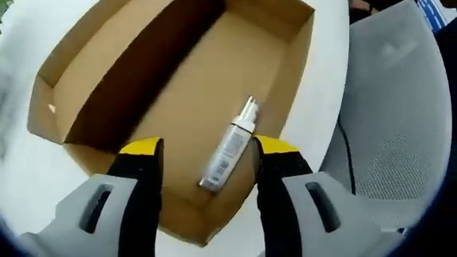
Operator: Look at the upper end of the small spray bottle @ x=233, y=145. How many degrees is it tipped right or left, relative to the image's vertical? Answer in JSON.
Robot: {"direction": "right", "degrees": 28}
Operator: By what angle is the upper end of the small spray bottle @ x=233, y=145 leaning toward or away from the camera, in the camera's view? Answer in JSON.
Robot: {"direction": "away", "degrees": 6}
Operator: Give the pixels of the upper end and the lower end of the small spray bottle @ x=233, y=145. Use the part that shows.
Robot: x=256, y=98 and x=207, y=189
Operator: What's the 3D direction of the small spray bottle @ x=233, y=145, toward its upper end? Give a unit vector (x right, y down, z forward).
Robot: [0.45, -0.87, 0.18]
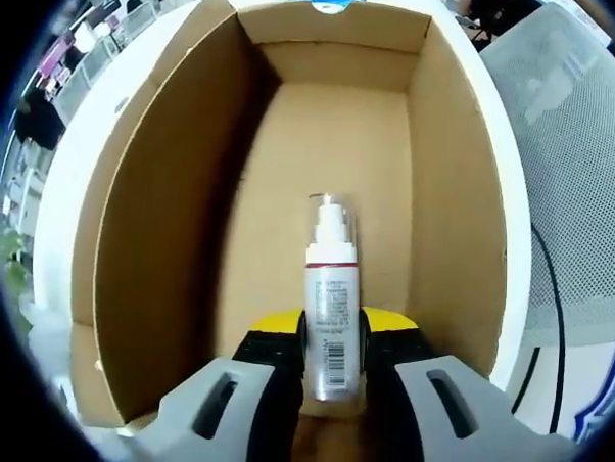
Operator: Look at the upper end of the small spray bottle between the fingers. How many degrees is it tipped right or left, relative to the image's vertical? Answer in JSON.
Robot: {"direction": "none", "degrees": 0}
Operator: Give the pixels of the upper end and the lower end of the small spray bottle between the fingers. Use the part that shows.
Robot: x=333, y=194 and x=332, y=401
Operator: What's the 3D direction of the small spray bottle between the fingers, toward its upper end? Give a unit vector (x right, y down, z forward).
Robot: [0.05, -0.94, 0.34]
